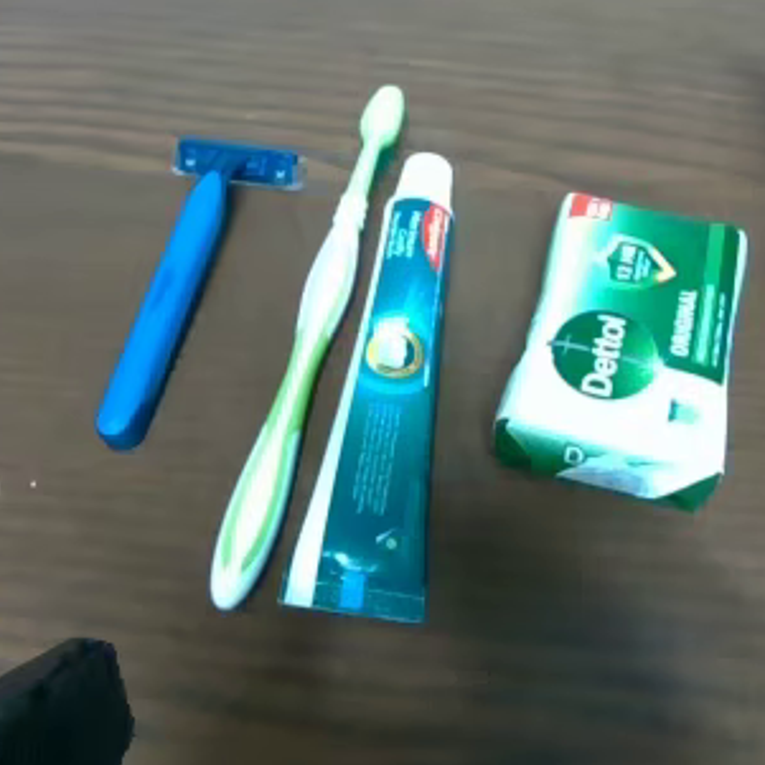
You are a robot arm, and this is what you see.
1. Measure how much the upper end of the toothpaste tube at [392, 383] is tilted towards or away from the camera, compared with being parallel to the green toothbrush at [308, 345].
3 degrees towards the camera
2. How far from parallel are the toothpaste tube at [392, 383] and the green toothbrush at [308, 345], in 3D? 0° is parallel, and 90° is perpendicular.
5 degrees
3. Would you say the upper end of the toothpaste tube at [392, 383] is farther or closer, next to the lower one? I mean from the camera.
farther
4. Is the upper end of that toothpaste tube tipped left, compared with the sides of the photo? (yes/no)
no
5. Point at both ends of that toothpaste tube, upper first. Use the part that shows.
[433, 154] and [351, 614]
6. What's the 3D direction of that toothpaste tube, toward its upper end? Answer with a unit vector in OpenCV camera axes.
(0.16, -0.87, 0.46)
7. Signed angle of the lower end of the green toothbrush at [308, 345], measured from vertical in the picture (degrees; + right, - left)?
-18
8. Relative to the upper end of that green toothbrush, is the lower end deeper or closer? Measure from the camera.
closer
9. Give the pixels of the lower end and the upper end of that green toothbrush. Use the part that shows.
[225, 610] and [392, 85]
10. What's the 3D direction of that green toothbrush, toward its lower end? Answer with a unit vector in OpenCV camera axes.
(-0.21, 0.83, -0.51)
